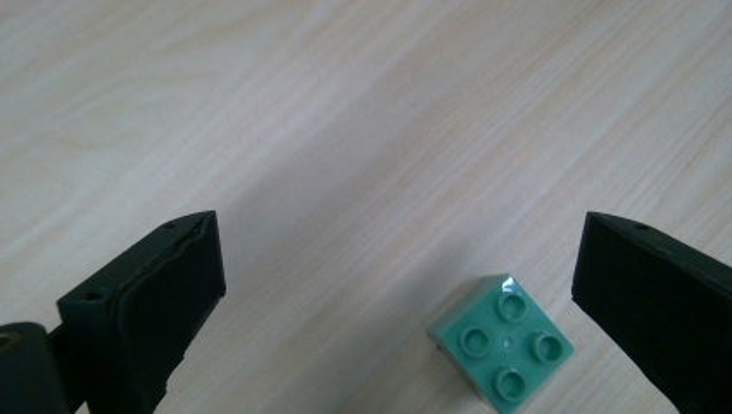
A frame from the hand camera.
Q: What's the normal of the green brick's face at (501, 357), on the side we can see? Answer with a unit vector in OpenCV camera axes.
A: x=0.06, y=-0.21, z=-0.98
